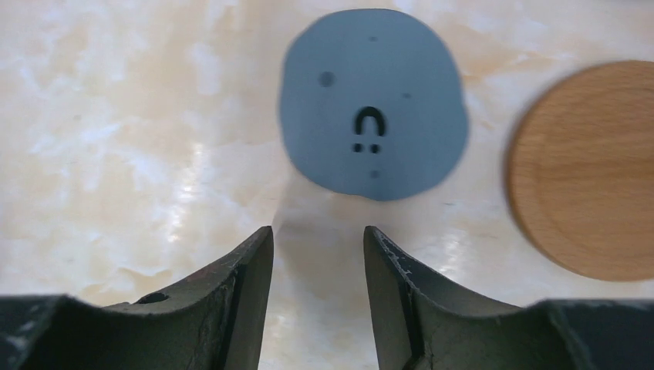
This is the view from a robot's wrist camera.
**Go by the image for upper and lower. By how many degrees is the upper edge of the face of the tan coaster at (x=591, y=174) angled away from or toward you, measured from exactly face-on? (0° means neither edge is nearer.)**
1 deg toward me.

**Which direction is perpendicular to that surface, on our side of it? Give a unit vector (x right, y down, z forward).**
[-0.08, 0.03, -1.00]

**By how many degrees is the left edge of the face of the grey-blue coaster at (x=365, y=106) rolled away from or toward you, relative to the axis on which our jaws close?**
7 deg away from me.

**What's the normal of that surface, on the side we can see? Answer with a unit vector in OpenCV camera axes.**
[-0.12, 0.04, -0.99]

